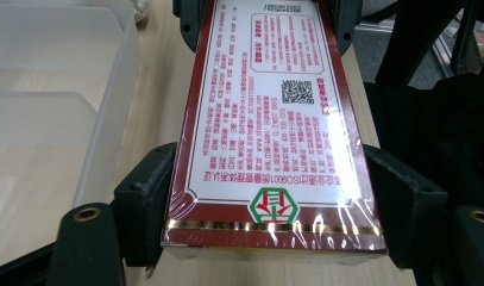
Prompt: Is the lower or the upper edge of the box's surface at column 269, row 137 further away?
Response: the upper edge

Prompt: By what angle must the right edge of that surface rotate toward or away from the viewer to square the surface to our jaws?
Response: turn it 2 deg toward the viewer

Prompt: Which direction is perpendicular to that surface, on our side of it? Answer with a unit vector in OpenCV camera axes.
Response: (0.03, -0.48, -0.88)

